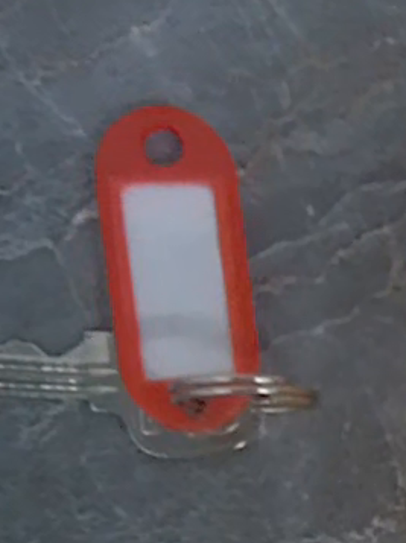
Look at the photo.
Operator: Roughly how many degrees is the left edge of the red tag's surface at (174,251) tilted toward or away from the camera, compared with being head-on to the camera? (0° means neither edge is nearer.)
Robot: 4 deg away from the camera
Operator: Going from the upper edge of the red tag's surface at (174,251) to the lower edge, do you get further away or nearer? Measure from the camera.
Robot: nearer
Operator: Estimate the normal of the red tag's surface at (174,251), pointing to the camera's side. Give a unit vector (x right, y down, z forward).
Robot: [-0.05, -0.30, -0.95]
